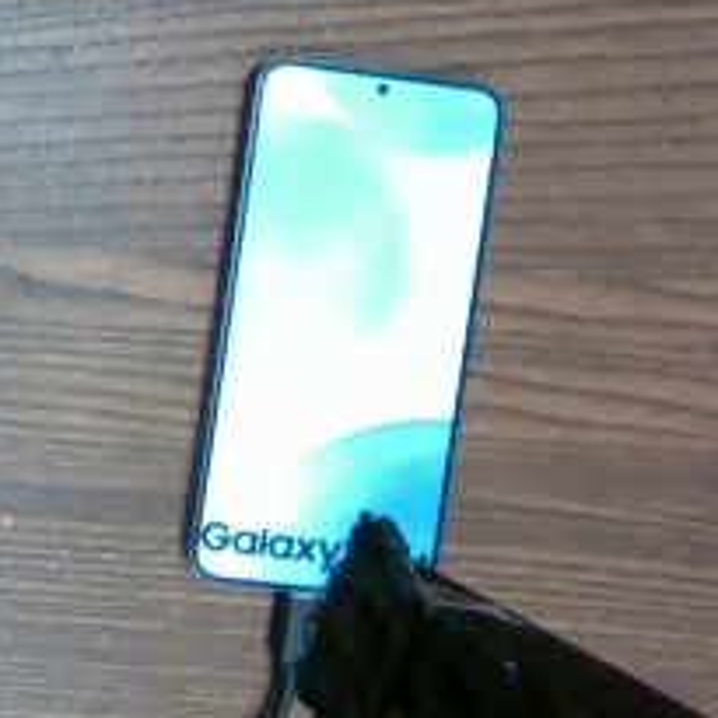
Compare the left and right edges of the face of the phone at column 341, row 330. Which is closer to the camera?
The left edge

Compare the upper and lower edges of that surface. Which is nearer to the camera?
The upper edge

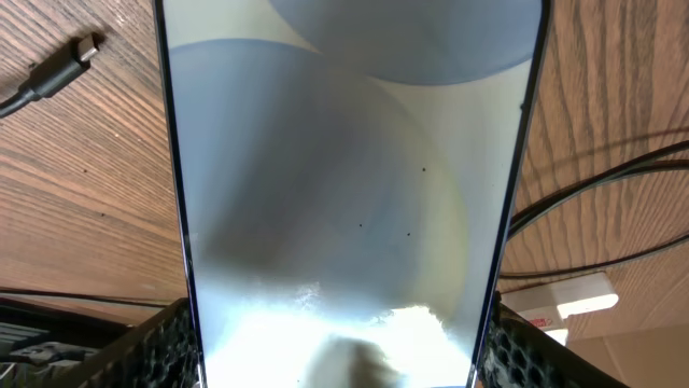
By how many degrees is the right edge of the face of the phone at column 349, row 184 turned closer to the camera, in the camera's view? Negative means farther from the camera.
-1

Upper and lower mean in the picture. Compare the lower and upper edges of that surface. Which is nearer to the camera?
The upper edge

